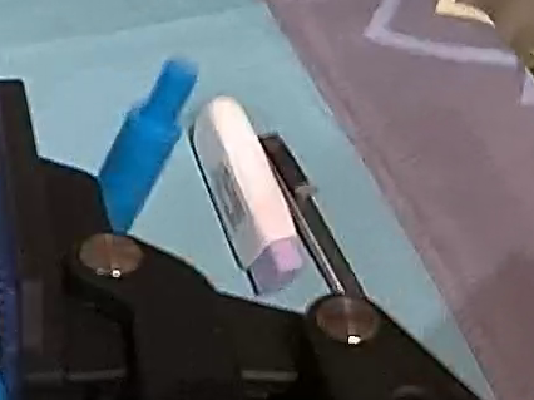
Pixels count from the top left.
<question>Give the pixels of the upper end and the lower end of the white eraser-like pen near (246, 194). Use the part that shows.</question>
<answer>(208, 102) and (283, 286)</answer>
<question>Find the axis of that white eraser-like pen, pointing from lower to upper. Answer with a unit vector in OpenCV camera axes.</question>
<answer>[-0.38, -0.86, 0.35]</answer>
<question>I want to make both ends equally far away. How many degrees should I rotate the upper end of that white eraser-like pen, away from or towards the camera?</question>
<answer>Turn it towards the camera by 22°</answer>
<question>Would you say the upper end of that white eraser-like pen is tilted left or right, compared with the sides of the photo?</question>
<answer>Left</answer>
